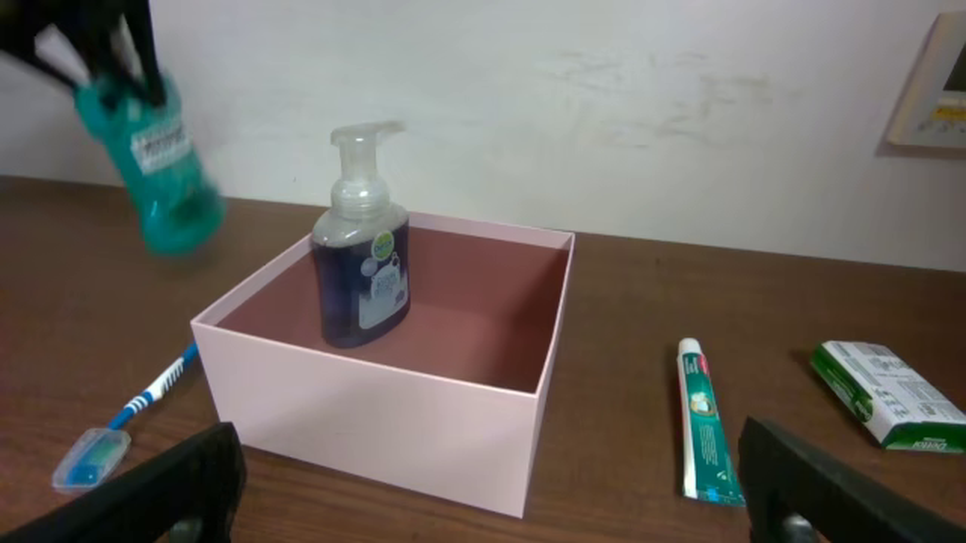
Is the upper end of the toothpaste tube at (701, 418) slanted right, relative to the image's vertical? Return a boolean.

False

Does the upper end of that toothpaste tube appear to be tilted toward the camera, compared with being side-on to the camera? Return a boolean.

False

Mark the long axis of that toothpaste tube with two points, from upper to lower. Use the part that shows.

(687, 338) and (716, 506)

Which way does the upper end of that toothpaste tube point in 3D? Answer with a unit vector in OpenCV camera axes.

(0.22, -0.55, 0.80)

